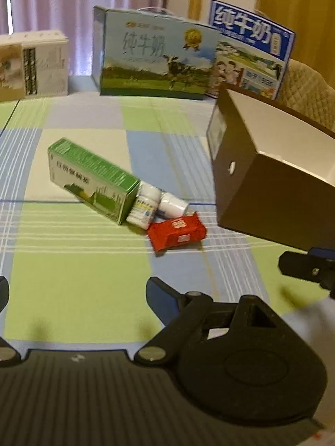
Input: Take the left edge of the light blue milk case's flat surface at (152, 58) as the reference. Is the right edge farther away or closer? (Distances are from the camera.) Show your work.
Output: Normal (right, down, forward): x=0.35, y=0.79, z=-0.51
Result: farther away
